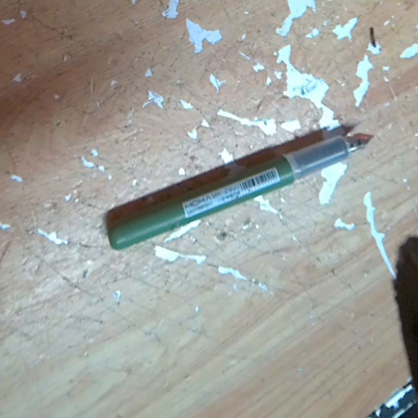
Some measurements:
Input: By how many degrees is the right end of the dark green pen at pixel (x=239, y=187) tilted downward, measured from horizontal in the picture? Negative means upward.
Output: -21
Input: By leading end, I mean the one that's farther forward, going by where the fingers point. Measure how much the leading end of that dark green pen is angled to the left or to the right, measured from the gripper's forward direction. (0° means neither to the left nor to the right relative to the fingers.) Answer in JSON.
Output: {"direction": "right", "degrees": 70}
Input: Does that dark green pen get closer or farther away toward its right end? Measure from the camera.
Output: Farther away
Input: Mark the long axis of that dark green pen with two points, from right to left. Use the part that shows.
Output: (x=370, y=135) and (x=109, y=238)
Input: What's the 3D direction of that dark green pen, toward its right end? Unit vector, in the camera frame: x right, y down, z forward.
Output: (0.92, -0.33, 0.23)
